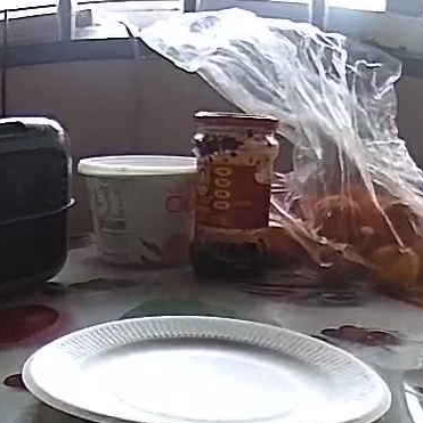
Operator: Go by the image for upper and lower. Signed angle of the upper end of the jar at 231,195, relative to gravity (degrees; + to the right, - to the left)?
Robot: 1
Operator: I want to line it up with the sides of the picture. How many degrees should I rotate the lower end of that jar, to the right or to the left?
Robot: Turn it 3 degrees to the right.
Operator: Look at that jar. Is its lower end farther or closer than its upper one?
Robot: Farther.
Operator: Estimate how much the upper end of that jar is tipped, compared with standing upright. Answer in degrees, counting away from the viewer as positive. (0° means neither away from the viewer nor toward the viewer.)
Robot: 1
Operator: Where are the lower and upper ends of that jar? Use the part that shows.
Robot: 227,279 and 236,112
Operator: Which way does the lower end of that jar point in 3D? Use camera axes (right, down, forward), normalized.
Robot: x=-0.04, y=0.99, z=0.16
